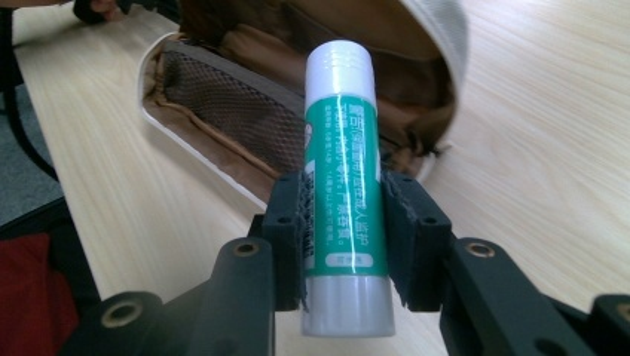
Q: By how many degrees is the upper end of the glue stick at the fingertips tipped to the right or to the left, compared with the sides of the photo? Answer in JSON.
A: {"direction": "left", "degrees": 2}
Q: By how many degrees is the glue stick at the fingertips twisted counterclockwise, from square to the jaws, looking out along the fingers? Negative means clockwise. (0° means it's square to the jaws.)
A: 0
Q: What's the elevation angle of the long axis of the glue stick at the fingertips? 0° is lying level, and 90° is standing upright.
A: 8°
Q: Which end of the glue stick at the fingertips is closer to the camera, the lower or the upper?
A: lower
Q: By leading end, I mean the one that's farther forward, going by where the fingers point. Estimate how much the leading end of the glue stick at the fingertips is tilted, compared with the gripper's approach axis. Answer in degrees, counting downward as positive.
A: -46
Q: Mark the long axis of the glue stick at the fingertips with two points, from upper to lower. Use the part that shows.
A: (337,40) and (348,336)
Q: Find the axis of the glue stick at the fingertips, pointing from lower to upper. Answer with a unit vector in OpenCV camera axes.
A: x=0.00, y=-0.90, z=0.44
